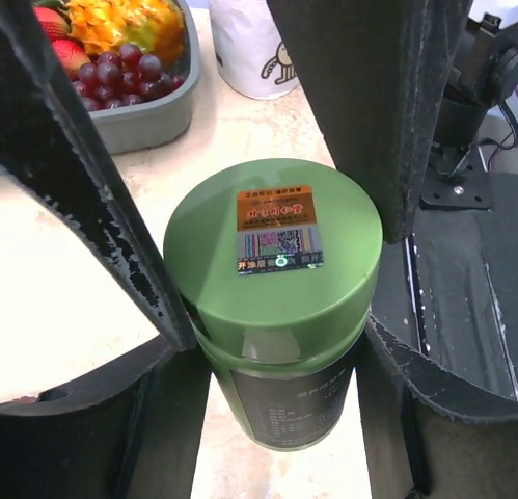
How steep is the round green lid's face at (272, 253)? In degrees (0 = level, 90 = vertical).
5°.
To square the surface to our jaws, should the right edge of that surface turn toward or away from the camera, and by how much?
Turn it away from the camera by 1°.
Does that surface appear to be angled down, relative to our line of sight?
No.
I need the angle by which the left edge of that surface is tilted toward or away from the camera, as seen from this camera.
Away from the camera by 5°.
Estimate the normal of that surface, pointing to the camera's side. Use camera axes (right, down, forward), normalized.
(-0.10, -0.61, -0.79)
